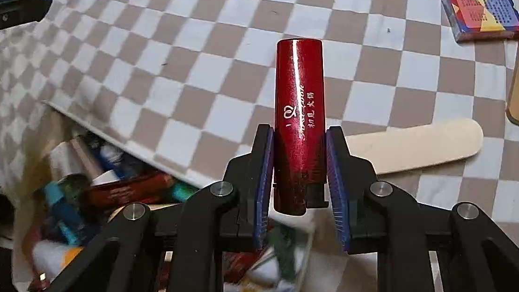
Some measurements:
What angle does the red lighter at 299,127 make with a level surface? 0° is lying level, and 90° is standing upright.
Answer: 10 degrees
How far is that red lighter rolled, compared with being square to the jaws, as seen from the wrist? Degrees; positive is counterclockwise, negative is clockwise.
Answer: 0
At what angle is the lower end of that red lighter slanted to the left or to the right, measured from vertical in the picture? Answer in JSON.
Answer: {"direction": "none", "degrees": 0}
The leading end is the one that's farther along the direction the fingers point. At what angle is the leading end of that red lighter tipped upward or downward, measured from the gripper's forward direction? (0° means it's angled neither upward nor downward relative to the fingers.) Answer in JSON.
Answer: {"direction": "up", "degrees": 58}
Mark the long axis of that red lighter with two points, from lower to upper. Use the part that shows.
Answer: 298,215 and 299,38
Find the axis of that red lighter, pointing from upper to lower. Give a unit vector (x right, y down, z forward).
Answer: (-0.03, 1.00, 0.00)
